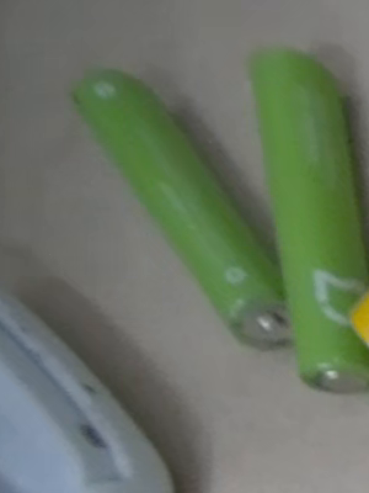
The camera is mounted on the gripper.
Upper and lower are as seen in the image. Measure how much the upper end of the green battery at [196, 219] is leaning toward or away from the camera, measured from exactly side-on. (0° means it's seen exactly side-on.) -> Away by 48 degrees
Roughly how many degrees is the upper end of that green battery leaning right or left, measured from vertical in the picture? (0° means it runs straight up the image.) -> Left by 34 degrees
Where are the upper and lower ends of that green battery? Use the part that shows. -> [93, 70] and [281, 344]
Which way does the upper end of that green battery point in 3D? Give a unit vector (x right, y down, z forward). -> x=-0.30, y=-0.62, z=0.72
